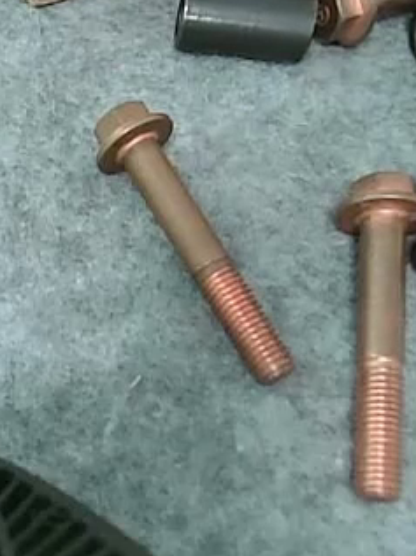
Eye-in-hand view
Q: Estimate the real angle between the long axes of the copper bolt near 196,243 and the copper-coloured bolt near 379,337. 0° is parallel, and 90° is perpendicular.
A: 35 degrees
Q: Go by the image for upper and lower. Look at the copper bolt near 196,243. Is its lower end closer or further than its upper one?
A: Closer
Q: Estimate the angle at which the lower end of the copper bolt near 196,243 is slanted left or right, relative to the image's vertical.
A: 32 degrees right
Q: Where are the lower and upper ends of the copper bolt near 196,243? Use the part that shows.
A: 280,378 and 113,108
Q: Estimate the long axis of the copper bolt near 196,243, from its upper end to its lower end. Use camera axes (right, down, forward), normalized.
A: x=0.50, y=0.83, z=-0.24
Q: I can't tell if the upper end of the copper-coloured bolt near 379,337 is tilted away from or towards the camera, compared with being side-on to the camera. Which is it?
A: Away from the camera
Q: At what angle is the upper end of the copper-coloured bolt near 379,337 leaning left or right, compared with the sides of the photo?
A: 1 degree right
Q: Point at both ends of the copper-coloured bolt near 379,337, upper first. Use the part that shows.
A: 383,173 and 376,501
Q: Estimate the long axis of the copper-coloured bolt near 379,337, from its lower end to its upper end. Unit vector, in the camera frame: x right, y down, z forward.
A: x=0.08, y=-0.91, z=0.40
